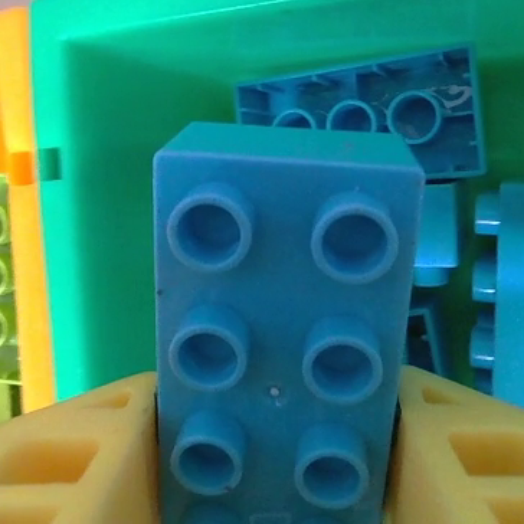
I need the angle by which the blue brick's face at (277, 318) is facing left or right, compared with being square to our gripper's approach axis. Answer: Left by 5°.
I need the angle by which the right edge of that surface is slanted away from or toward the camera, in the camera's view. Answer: Toward the camera by 4°.
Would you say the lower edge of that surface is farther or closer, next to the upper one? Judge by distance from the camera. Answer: Farther.
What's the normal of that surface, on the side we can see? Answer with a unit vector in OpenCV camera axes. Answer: (-0.09, 0.38, -0.92)
